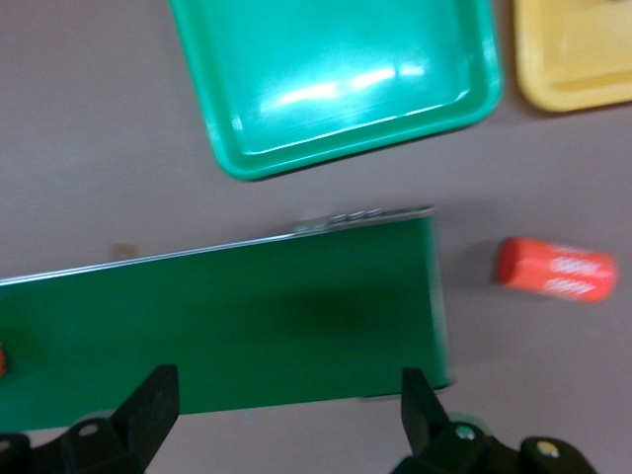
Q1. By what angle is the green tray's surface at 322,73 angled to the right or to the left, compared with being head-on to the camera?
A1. Left by 4°.

